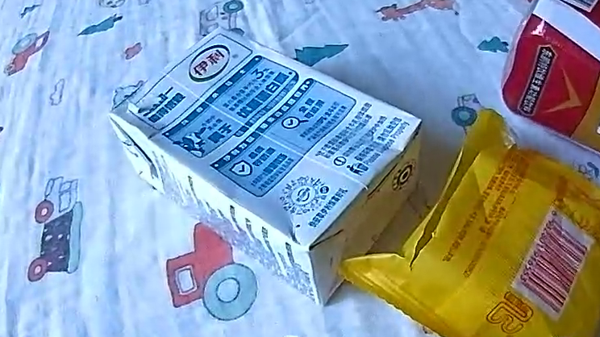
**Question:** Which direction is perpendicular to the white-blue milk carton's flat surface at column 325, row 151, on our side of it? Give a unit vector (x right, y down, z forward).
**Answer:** x=-0.11, y=-0.65, z=-0.75

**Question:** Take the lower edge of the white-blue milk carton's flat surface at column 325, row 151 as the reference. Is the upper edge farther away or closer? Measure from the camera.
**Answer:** farther away

